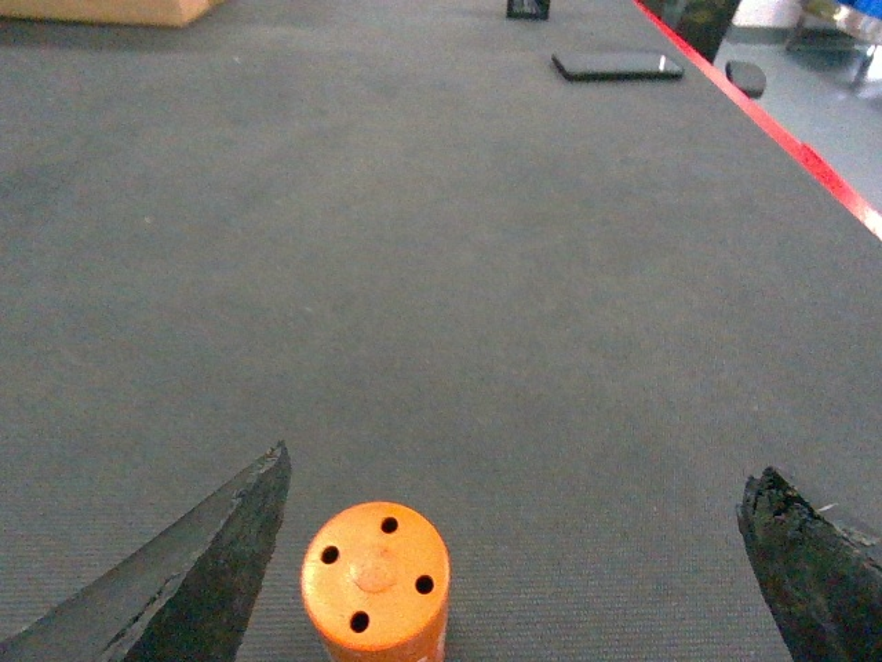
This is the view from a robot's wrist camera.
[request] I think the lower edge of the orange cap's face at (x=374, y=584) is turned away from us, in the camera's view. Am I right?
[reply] No.
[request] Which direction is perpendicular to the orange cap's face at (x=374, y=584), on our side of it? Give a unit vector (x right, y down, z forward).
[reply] (0.03, -0.71, -0.71)
